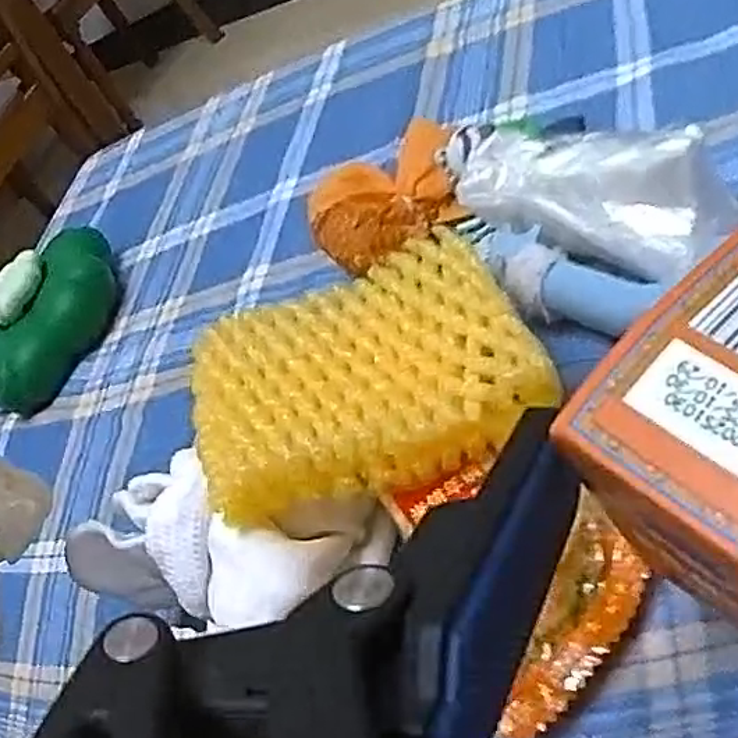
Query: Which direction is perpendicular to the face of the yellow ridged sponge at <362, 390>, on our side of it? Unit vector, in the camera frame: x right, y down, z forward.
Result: (-0.33, -0.63, -0.70)
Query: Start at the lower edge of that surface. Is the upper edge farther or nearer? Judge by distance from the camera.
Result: farther
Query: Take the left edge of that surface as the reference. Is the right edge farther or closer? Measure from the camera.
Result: closer
